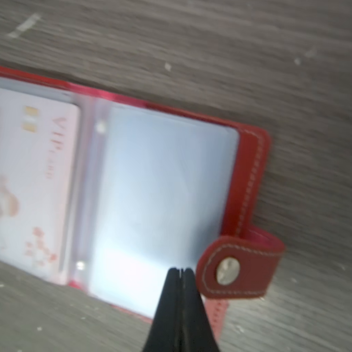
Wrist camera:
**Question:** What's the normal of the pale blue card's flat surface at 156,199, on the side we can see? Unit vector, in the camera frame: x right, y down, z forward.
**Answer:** (-0.25, 0.21, -0.95)

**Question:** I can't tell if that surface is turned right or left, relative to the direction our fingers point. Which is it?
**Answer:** Left.

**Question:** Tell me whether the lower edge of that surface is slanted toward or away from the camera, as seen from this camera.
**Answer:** Away.

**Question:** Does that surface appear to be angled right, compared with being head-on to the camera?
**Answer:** No.

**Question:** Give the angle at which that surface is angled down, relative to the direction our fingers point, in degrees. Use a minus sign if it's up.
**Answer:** -21

